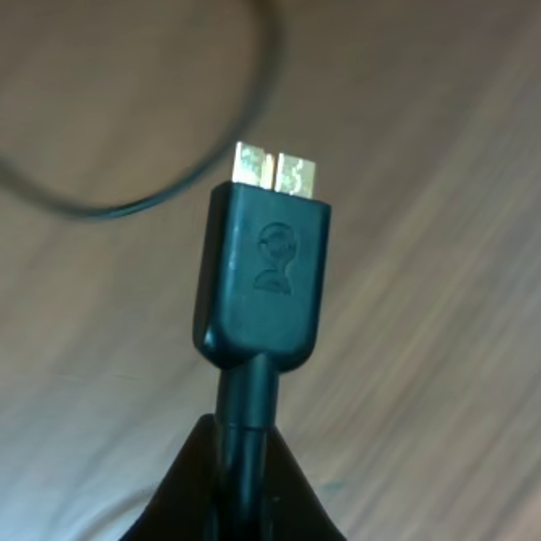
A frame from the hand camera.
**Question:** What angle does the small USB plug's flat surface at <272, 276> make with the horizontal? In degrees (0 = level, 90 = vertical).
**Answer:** 30°

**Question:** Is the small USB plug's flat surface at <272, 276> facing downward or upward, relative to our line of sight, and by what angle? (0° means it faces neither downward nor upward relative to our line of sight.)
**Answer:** 7° upward

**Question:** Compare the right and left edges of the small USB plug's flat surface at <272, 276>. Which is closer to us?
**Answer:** the left edge

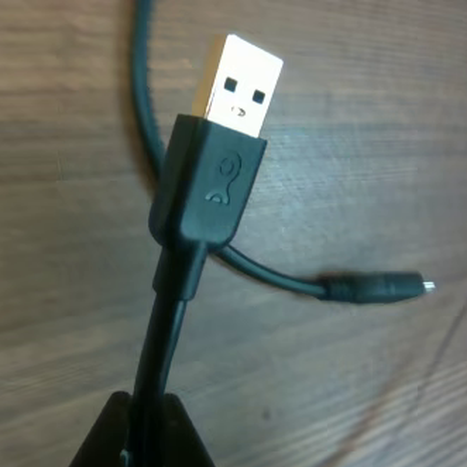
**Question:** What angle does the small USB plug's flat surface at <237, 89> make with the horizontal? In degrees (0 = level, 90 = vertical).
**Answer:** 17°

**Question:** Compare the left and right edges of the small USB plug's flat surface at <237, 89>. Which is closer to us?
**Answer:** the left edge

